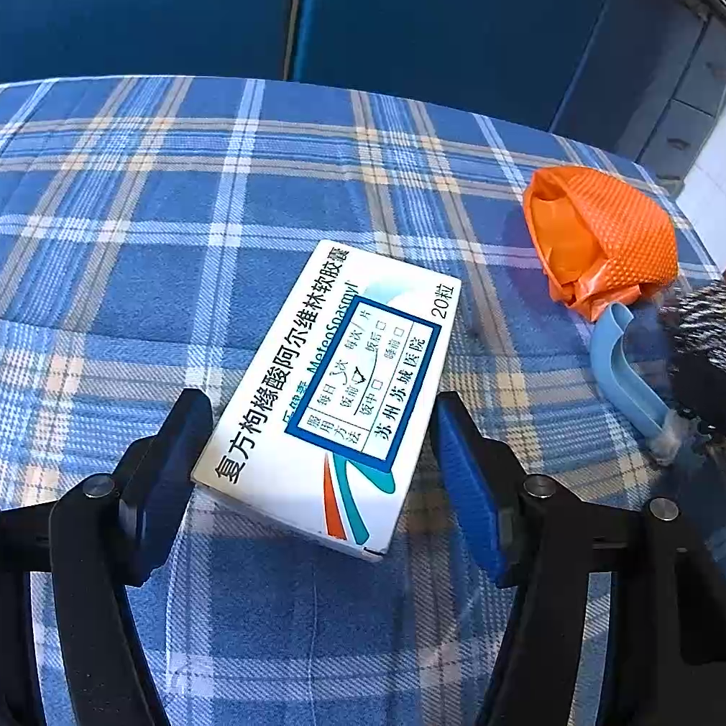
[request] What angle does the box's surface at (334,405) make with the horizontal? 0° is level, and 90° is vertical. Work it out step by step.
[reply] Normal (right, down, forward): (0.13, -0.47, -0.87)
Up: (0.20, -0.49, -0.85)
Result: 4°
